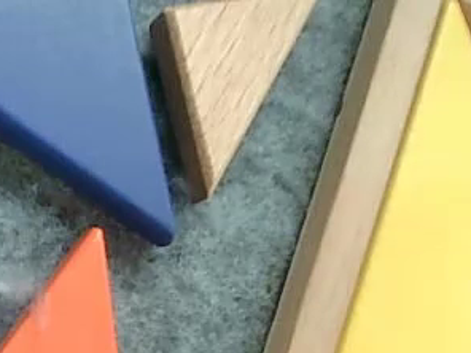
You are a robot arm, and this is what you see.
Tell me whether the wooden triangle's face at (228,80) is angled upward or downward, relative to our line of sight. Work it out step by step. Normal (right, down, forward): x=0.52, y=-0.22, z=-0.83
Result: Upward.
